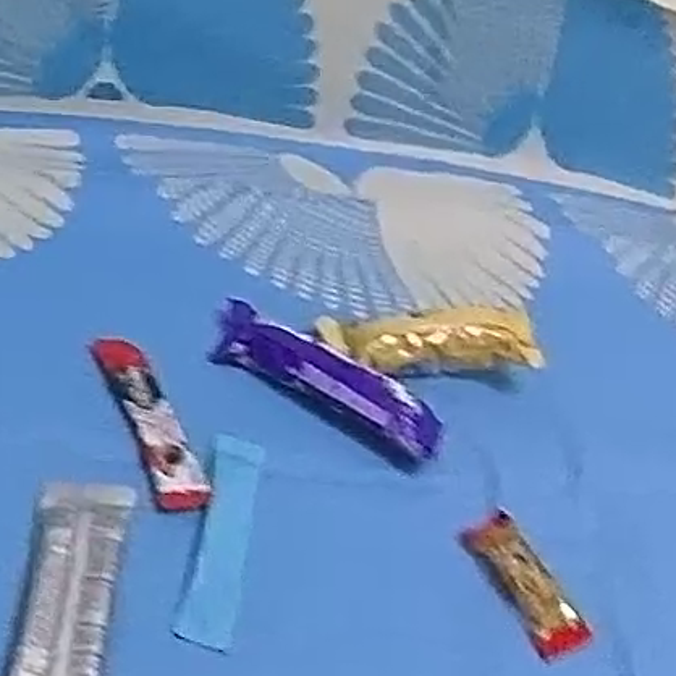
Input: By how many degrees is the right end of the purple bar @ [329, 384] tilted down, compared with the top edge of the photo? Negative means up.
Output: 30
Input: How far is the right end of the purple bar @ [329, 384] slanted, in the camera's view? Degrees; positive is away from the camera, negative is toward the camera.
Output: -8
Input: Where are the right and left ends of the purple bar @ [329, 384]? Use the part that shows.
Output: [440, 450] and [216, 321]
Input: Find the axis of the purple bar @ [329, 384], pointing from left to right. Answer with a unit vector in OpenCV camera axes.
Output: (0.89, 0.43, -0.14)
